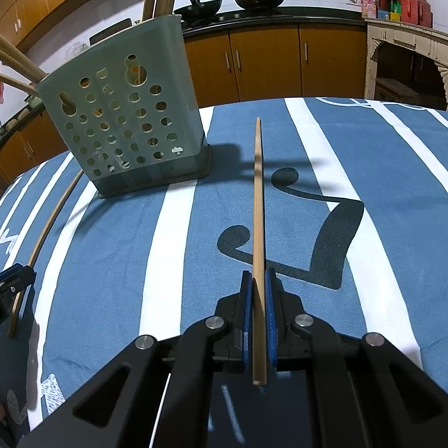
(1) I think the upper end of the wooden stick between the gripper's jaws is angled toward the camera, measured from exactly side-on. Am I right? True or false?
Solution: false
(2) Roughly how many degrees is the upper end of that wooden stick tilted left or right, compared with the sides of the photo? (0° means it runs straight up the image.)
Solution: 0 degrees
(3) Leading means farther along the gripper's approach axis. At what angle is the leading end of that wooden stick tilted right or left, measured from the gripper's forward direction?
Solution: 0 degrees
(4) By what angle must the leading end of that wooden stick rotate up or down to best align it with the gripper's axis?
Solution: turn it down by 33 degrees
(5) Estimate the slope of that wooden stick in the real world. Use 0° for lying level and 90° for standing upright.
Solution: 2 degrees
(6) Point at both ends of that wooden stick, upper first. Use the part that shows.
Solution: [258, 117] and [259, 385]
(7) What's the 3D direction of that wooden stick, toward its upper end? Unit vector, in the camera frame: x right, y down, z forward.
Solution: [0.10, -0.76, 0.65]
